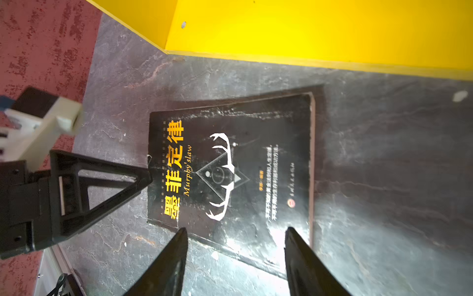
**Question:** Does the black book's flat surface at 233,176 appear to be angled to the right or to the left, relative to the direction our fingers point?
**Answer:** left

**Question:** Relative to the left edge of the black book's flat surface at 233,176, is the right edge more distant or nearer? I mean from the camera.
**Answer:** nearer

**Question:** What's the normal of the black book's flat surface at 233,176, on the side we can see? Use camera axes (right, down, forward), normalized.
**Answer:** [-0.49, -0.06, -0.87]

